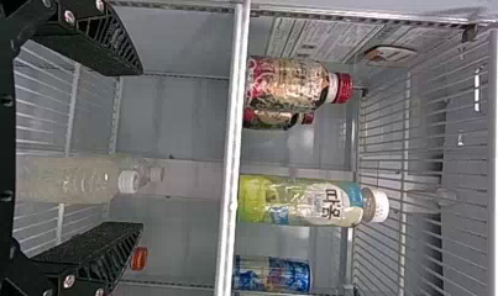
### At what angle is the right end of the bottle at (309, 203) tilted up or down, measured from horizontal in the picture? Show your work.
Ends: right (388, 207); left (238, 199)
Result: 3 degrees down

